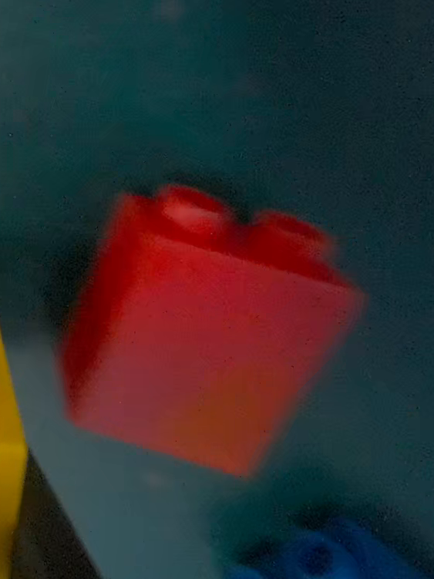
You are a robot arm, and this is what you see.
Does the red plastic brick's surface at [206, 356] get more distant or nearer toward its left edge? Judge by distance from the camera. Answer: Nearer
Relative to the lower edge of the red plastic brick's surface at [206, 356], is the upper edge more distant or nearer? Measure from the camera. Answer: Nearer
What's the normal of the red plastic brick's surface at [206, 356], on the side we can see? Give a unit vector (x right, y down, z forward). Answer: [0.37, 0.52, -0.77]
